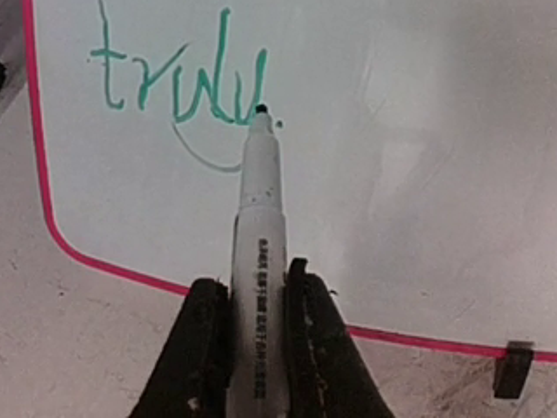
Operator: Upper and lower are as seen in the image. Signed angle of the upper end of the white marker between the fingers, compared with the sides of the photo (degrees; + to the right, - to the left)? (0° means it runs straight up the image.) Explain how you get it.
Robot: Ends: upper (261, 105); lower (255, 417)
Result: 1
